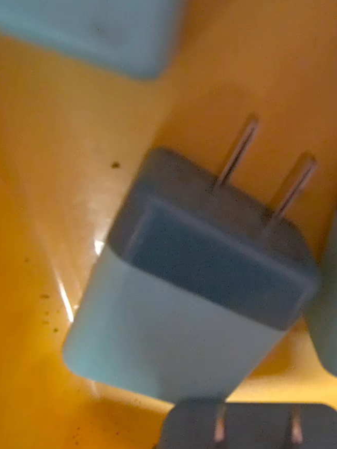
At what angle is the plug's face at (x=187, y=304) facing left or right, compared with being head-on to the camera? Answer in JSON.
{"direction": "left", "degrees": 4}
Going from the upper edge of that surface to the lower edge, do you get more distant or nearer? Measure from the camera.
more distant
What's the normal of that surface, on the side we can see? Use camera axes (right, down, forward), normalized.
[-0.11, 0.43, -0.90]
